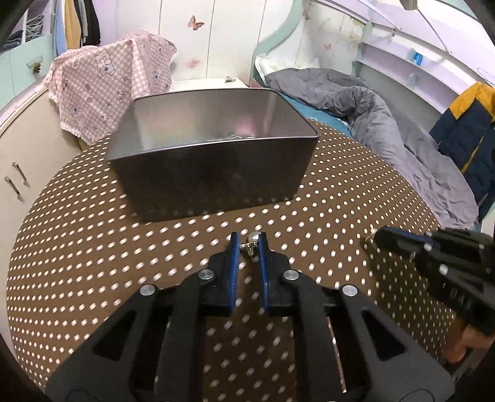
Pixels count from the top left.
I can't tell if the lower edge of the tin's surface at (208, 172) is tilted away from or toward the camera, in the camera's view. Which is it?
Away from the camera
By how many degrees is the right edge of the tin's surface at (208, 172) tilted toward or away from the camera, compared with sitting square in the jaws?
Away from the camera by 16°
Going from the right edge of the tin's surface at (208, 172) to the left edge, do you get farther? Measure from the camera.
No
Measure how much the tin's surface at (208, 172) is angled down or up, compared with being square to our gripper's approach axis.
Down by 35°
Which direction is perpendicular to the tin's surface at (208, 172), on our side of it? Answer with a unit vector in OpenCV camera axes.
(0.27, 0.78, -0.57)
